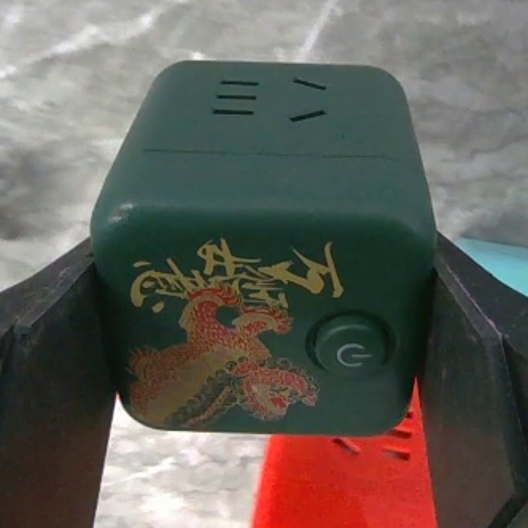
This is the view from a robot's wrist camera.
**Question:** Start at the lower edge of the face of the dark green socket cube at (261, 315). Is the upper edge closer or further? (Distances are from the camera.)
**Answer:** Closer

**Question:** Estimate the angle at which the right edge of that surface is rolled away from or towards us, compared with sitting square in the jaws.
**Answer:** Towards by 1°

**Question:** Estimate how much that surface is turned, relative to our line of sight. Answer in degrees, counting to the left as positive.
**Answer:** 5

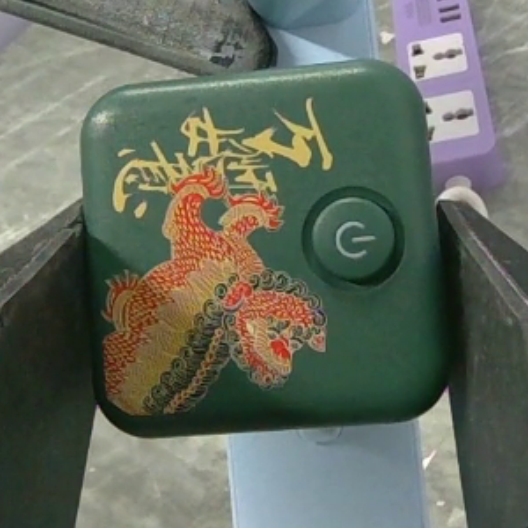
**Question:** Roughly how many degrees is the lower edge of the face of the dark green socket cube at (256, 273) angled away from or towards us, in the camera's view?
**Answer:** Away by 3°

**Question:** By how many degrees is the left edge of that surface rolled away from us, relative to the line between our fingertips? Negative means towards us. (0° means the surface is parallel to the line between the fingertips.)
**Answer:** 2

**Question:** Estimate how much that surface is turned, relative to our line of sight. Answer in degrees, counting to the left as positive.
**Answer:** 6

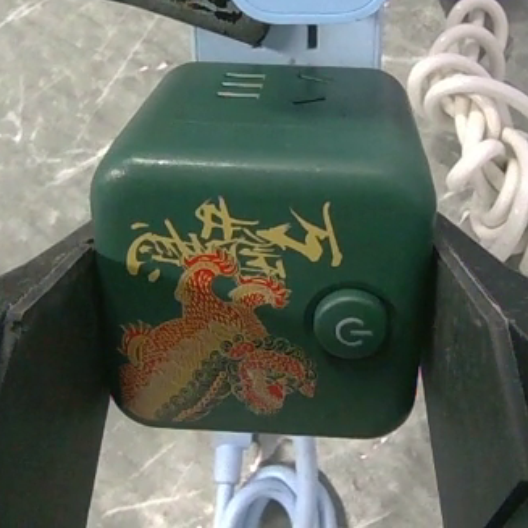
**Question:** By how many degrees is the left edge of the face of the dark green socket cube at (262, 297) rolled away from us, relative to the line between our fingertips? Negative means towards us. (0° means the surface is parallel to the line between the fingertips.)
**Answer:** 2

